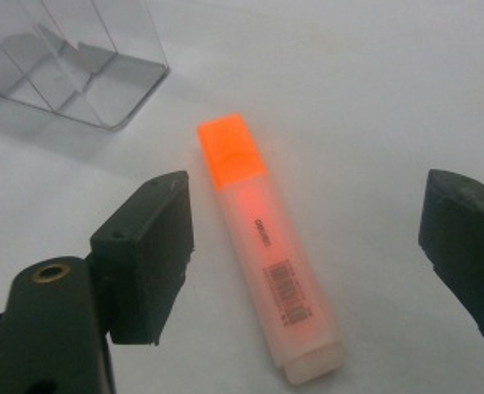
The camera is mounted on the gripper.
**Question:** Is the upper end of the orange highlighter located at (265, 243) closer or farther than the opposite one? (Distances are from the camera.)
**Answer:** farther

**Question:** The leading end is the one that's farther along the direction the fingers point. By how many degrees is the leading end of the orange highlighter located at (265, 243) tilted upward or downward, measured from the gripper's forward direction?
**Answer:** upward by 40°

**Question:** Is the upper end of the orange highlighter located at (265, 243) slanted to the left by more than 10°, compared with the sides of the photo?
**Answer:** yes

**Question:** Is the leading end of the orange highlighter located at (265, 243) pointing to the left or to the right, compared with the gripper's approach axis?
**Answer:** to the left

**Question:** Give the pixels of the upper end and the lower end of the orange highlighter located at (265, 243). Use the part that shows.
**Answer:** (217, 119) and (317, 376)

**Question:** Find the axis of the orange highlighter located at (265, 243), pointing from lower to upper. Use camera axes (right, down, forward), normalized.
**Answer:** x=-0.30, y=-0.79, z=0.53

